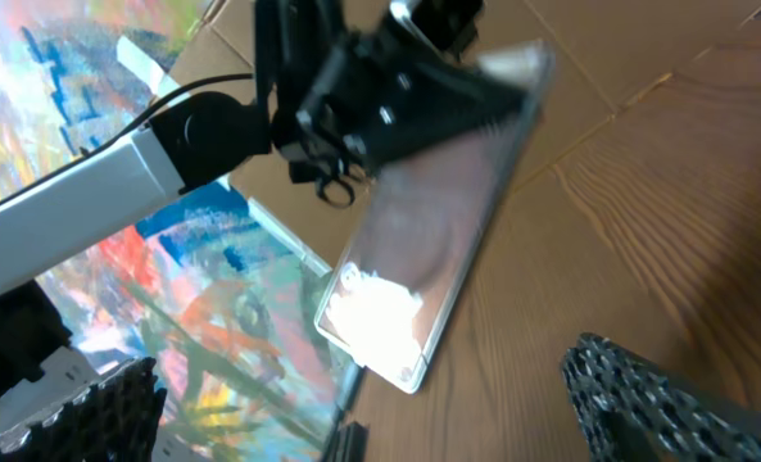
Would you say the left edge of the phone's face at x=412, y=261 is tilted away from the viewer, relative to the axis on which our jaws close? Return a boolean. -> true
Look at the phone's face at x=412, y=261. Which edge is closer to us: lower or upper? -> lower
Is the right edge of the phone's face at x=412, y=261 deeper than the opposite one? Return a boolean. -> false
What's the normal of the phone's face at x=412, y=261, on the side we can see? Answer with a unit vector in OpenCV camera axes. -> (-0.64, -0.34, -0.68)
